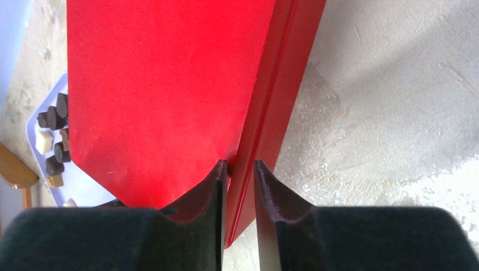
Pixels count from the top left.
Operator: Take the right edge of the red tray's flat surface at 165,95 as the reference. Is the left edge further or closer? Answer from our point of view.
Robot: Further
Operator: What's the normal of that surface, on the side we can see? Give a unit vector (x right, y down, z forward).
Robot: (-0.53, 0.17, -0.83)
